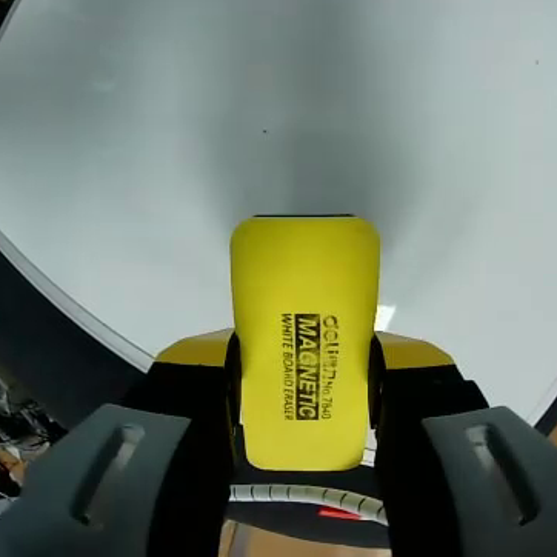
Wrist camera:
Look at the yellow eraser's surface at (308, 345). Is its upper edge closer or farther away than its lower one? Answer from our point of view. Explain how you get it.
Normal (right, down, forward): (-0.08, 0.19, -0.98)
Result: closer
